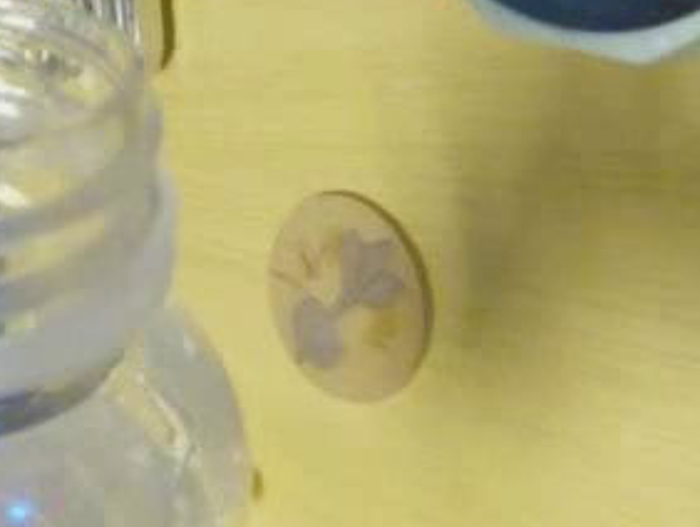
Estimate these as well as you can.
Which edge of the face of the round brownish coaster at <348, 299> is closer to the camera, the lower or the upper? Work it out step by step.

Normal (right, down, forward): [-0.73, 0.17, -0.66]
Result: Upper.

